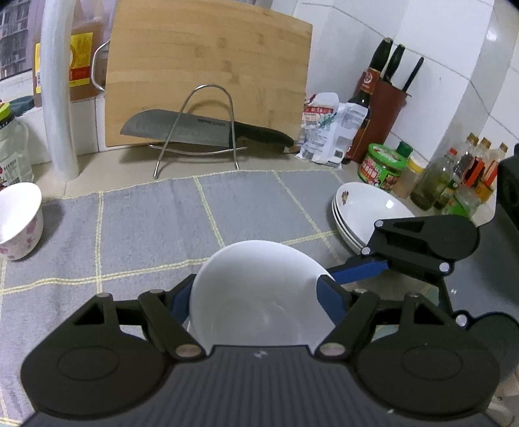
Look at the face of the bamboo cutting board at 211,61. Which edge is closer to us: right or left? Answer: The left edge.
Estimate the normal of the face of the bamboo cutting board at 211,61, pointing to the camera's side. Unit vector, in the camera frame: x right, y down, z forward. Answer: [0.49, 0.41, -0.77]
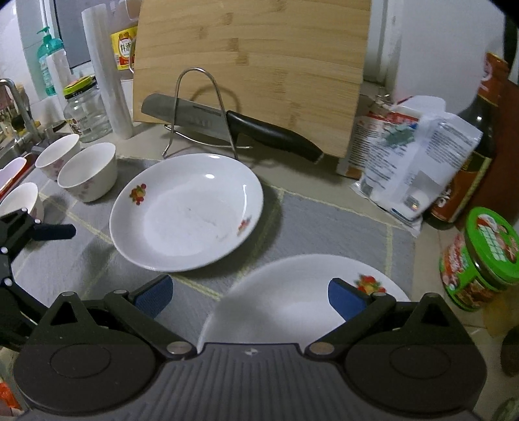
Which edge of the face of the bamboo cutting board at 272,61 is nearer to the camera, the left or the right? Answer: The right edge.
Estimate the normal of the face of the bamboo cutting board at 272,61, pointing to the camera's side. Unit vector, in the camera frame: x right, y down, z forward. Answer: [-0.34, 0.43, -0.84]
